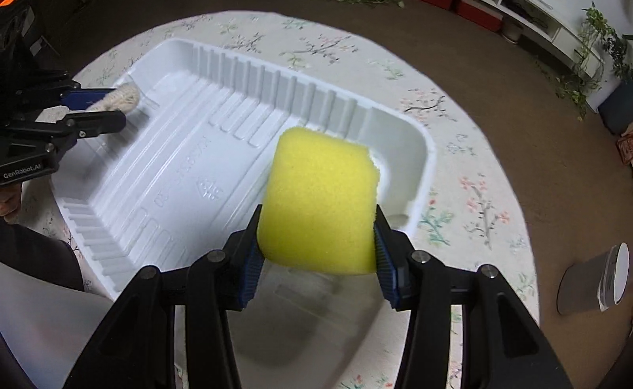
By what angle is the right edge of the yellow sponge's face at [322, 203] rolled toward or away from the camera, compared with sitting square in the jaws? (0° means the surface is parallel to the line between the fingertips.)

10 degrees away from the camera

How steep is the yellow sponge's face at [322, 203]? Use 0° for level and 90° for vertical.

10 degrees

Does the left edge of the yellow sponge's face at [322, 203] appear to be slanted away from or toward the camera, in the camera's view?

toward the camera

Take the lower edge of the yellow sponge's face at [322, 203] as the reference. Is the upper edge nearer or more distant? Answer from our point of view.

more distant

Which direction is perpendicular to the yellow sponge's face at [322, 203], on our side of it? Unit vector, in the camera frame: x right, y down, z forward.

(0.18, -0.39, -0.90)

